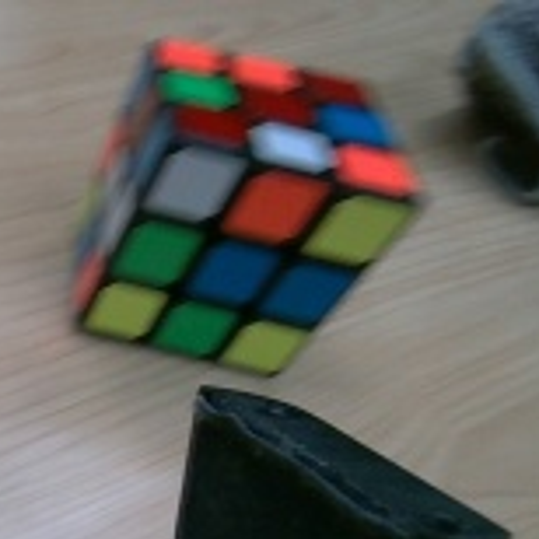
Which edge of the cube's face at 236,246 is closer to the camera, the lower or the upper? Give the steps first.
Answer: Normal (right, down, forward): x=0.18, y=0.58, z=-0.79
Result: The upper edge.
